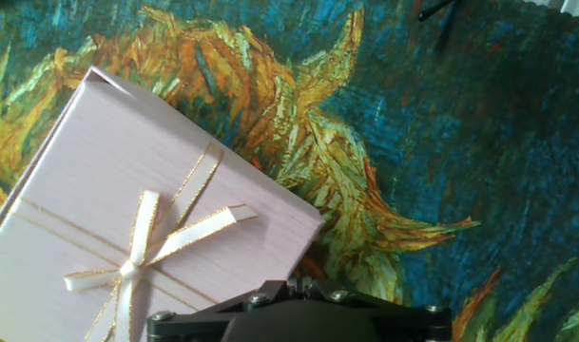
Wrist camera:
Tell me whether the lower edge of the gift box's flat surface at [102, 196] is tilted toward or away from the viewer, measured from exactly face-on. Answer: away
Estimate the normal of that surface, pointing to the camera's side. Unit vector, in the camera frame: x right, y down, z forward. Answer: [0.01, 0.13, -0.99]
